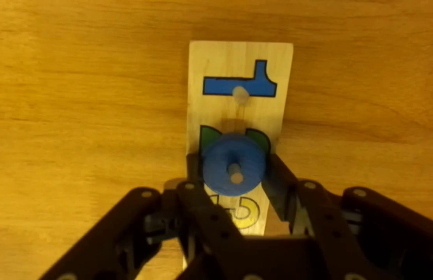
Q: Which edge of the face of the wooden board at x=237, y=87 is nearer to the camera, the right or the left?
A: Left
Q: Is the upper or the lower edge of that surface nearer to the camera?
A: Upper
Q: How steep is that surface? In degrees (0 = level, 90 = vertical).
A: 2 degrees
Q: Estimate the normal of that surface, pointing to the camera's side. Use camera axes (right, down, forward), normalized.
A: x=0.09, y=0.35, z=-0.93
